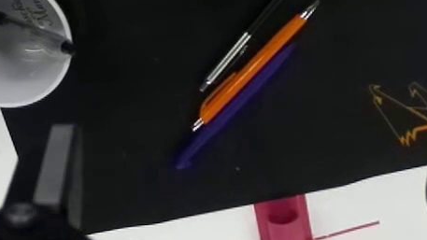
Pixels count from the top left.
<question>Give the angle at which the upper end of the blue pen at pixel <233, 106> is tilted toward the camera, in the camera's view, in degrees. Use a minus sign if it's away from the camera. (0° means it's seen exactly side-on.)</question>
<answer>11</answer>
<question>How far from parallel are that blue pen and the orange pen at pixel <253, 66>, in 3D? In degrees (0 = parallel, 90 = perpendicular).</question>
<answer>2 deg</answer>
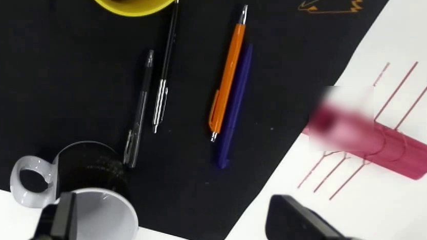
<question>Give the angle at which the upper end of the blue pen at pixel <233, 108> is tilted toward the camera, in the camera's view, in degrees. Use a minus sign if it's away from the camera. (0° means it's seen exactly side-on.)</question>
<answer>14</answer>
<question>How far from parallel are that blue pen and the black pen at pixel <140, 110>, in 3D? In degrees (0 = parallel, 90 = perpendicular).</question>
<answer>4 deg</answer>
